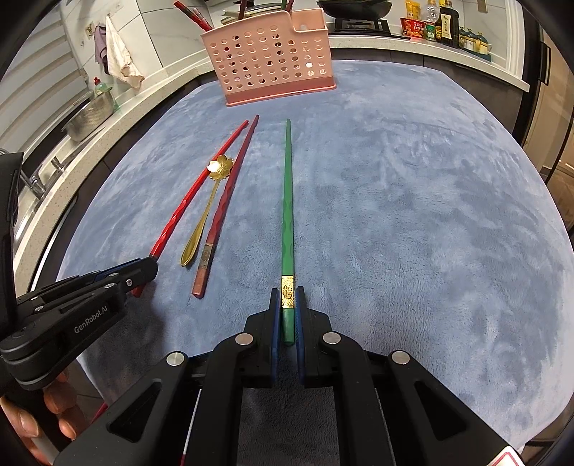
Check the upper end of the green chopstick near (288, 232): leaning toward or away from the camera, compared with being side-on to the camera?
Away from the camera.

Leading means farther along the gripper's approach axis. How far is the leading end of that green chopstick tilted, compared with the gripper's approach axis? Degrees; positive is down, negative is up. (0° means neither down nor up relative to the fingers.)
-41

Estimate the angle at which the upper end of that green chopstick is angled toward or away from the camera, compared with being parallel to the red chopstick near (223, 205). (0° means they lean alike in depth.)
Away from the camera by 2°.

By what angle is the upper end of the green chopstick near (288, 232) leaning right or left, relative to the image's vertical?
0°.

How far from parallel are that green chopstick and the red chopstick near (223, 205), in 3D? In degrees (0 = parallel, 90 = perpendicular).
5°.

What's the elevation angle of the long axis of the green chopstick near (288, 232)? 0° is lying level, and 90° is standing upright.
1°.

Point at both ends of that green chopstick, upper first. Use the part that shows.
(288, 119) and (287, 345)

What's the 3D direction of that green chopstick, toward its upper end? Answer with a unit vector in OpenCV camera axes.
(0.01, -0.81, 0.59)

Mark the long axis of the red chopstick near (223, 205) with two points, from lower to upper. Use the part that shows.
(197, 298) and (258, 115)

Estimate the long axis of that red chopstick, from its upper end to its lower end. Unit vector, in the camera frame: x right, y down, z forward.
(-0.08, 0.82, -0.56)

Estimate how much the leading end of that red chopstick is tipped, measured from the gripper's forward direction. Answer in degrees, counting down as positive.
-43

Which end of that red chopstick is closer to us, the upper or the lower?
The lower end.

